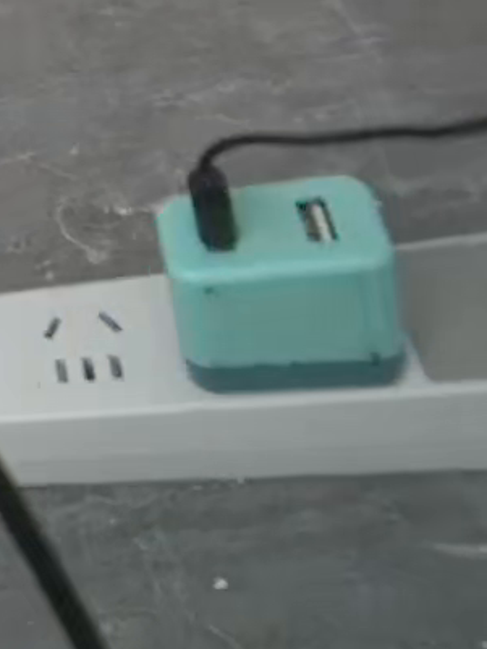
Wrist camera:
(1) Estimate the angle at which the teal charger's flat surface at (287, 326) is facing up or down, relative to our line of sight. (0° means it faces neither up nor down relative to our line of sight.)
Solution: 44 degrees down
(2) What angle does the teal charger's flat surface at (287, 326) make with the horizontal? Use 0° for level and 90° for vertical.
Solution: 83 degrees
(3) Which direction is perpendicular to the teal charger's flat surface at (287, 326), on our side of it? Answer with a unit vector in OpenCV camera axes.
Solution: [0.02, 0.70, -0.71]
